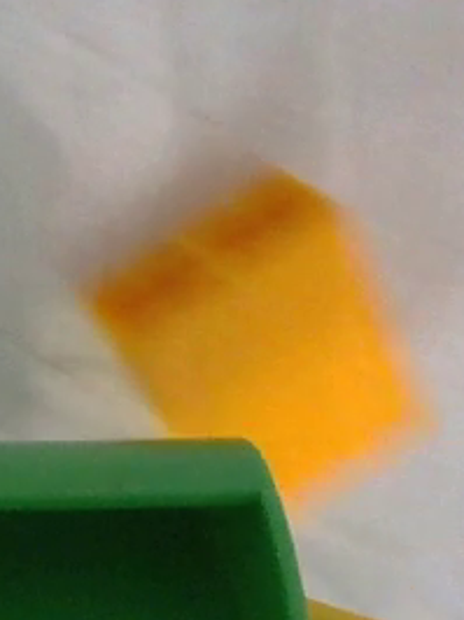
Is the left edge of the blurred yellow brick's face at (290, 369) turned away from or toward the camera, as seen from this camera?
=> toward
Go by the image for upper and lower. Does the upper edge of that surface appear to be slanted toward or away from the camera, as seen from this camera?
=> toward
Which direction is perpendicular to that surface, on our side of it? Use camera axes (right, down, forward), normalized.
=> [0.42, 0.40, -0.82]
